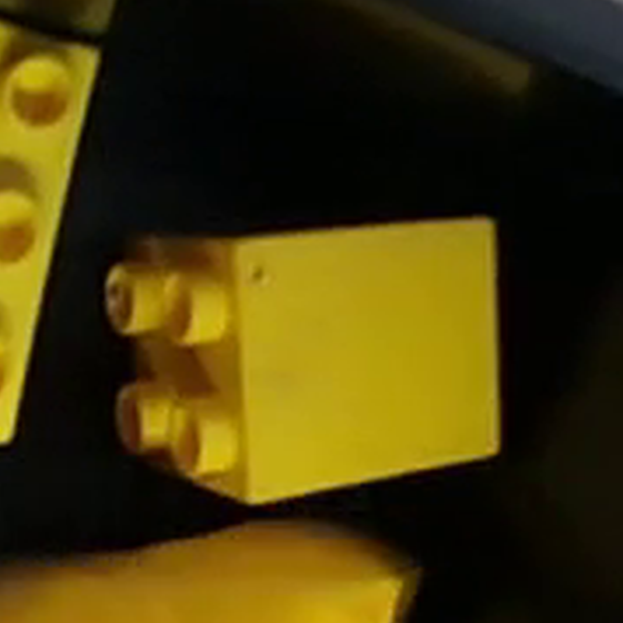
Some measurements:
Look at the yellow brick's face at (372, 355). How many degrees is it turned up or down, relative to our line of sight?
down by 6°
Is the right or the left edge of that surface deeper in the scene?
right
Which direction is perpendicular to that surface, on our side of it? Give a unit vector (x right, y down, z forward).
(0.48, 0.06, -0.88)
